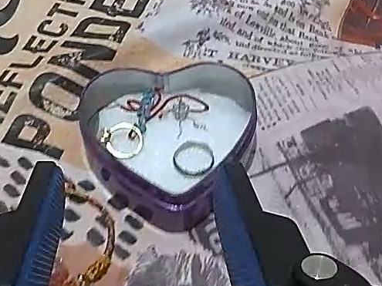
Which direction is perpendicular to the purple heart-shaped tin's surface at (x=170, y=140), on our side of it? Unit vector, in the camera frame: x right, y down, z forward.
x=-0.01, y=-0.64, z=-0.77
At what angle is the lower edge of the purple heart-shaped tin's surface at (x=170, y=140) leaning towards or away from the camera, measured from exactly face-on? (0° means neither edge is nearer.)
40° towards.
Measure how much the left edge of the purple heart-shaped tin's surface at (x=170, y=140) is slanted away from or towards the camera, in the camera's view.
3° away.
